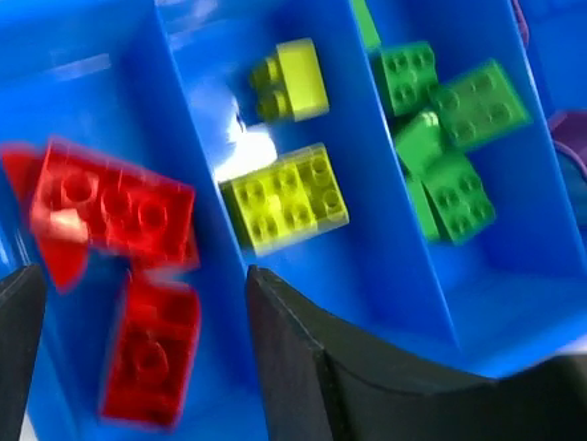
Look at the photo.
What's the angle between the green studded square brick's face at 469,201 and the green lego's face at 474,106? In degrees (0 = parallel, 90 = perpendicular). 54°
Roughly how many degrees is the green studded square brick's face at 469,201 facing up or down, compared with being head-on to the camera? up by 7°
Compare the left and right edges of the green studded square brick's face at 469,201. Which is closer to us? left
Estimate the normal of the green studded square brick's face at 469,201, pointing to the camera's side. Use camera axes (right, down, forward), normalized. (0.40, -0.06, -0.92)
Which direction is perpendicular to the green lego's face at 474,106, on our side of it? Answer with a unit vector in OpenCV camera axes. (-0.49, 0.14, -0.86)
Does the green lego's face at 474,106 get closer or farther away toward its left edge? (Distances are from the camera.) farther away
